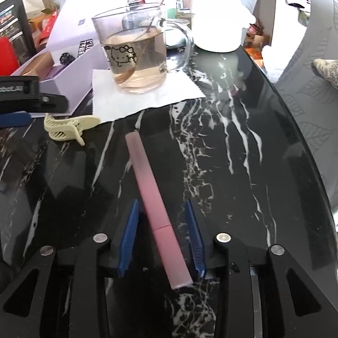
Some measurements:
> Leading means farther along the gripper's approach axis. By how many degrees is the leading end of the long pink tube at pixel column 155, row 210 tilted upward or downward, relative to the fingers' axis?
Upward by 35 degrees.
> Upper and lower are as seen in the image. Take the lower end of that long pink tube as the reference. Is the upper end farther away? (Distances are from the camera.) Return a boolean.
True
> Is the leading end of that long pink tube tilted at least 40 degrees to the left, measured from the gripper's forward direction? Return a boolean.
False
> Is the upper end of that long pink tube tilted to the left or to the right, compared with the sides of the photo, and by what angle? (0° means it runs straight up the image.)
To the left by 19 degrees.
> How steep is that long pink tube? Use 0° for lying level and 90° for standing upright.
1 degree.
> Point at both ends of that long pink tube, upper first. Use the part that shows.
column 130, row 132 and column 183, row 287
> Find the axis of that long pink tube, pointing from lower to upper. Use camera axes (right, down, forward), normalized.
x=-0.33, y=-0.77, z=0.54
